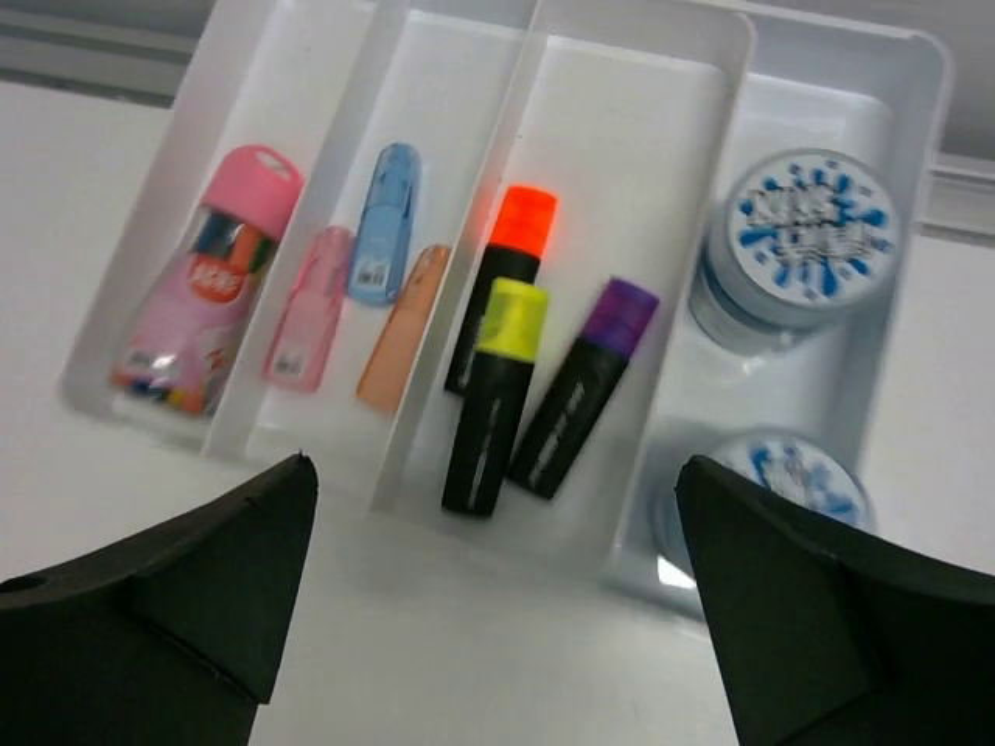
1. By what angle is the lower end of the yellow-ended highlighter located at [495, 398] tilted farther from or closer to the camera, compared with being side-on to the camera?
4° closer
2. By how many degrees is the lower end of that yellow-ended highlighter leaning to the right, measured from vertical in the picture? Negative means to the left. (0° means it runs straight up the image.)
-14
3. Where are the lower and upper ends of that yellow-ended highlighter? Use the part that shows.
[466, 514] and [524, 282]
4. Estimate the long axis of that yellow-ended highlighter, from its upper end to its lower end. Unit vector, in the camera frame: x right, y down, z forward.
(-0.24, 0.96, -0.11)
